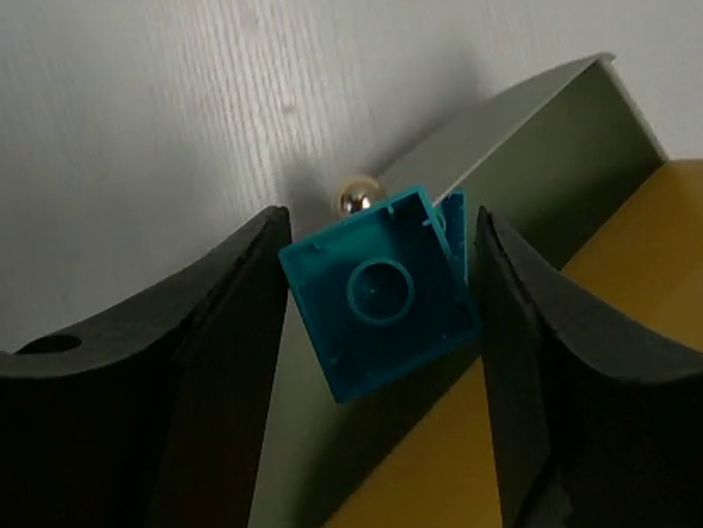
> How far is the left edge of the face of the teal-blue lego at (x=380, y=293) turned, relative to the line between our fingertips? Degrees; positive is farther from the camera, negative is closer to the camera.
-6
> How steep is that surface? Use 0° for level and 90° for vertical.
16 deg
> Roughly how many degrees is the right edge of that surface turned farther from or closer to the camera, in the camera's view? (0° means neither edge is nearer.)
farther by 3 deg
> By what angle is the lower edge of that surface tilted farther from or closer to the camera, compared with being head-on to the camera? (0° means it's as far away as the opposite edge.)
farther by 12 deg
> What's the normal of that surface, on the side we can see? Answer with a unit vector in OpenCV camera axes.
[0.01, 0.16, -0.99]
